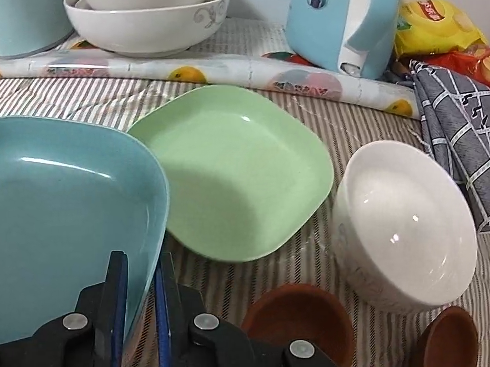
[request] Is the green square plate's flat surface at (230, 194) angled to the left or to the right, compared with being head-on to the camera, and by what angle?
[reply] 9 deg to the right
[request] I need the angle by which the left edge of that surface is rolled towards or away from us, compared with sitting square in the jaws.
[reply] 6 deg away from us
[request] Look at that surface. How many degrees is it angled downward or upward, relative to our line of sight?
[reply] 34 deg upward
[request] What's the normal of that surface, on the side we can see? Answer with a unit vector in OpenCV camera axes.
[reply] x=0.16, y=-0.58, z=-0.80
